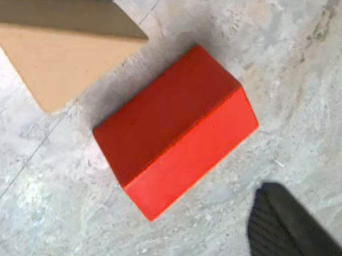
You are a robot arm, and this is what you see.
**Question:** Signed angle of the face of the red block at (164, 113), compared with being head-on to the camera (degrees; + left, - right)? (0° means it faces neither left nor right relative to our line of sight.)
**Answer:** 20

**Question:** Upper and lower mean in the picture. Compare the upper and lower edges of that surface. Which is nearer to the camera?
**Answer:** Lower.

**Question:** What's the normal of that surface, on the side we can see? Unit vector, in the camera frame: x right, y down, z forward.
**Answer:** (-0.30, -0.43, -0.85)

